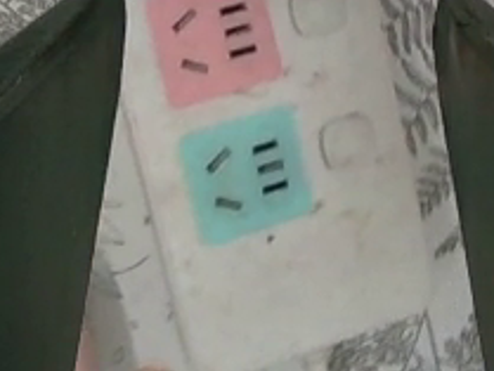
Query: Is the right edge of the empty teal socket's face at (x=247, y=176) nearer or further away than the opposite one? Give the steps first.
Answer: Normal (right, down, forward): [0.20, 0.35, -0.91]
Result: further away
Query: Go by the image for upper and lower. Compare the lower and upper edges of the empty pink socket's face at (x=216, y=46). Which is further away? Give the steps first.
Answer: Normal (right, down, forward): [0.20, 0.35, -0.91]
Result: lower
